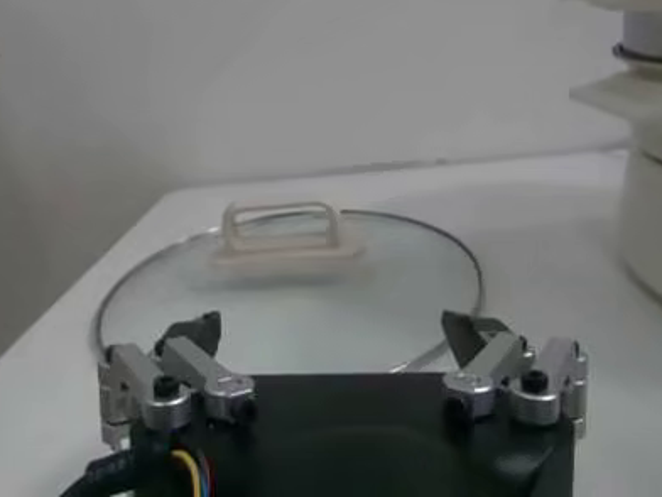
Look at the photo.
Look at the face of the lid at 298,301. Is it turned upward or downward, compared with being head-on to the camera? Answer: up
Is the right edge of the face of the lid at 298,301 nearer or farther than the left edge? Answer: nearer
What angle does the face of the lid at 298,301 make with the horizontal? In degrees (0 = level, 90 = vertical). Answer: 0 degrees
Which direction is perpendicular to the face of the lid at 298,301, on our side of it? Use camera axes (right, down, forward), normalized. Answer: (-0.11, -0.91, -0.39)
